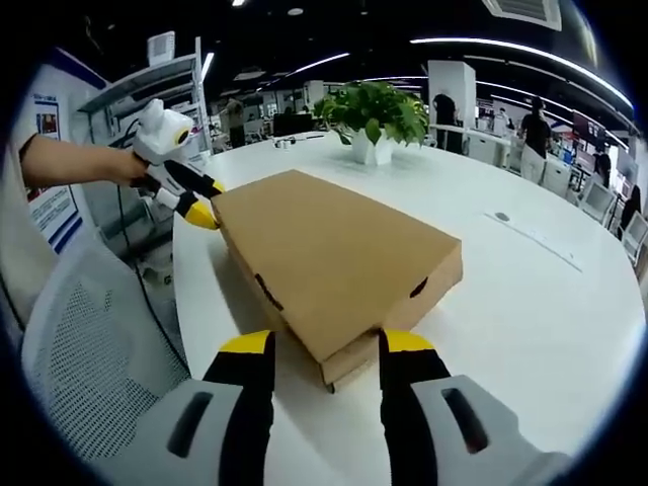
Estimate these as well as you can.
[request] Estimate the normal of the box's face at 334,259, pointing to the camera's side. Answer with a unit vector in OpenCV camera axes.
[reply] x=-0.09, y=-0.79, z=-0.60
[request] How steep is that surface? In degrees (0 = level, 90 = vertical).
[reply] 2°
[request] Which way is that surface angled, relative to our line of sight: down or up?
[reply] up
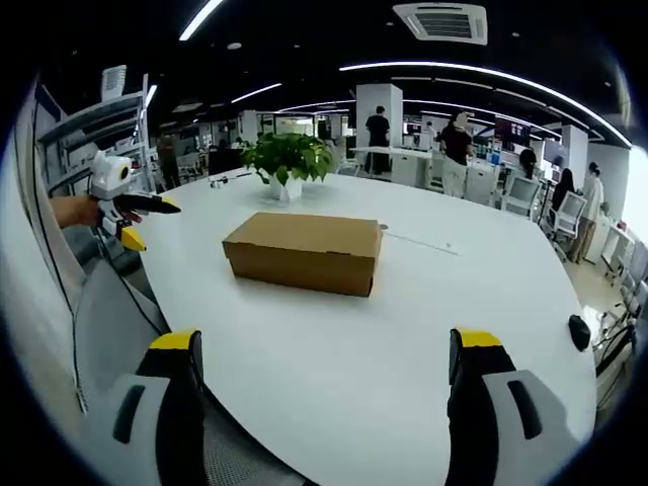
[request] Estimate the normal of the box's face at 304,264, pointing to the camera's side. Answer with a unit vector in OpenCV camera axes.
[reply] x=-0.23, y=0.52, z=-0.82
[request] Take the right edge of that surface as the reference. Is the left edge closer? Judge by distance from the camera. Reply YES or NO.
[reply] NO
